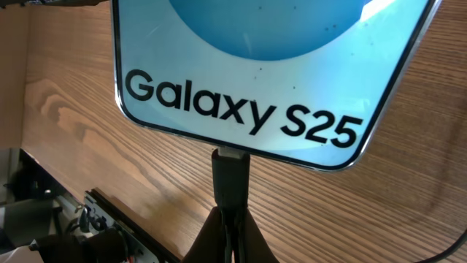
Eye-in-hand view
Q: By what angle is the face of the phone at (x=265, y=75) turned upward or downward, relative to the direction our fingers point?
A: Upward by 4 degrees.
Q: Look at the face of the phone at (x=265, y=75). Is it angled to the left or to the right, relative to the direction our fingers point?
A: To the left.
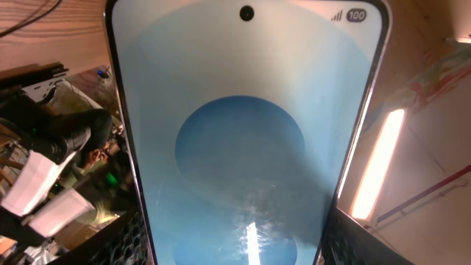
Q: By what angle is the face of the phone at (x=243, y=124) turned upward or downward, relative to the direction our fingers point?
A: Upward by 3 degrees.
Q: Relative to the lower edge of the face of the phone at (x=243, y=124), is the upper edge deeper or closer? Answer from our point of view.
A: Closer.
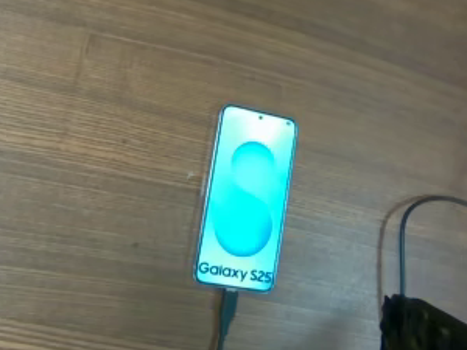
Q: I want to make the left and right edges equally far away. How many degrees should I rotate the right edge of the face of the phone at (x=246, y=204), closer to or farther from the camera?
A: Turn it closer to the camera by 24 degrees.
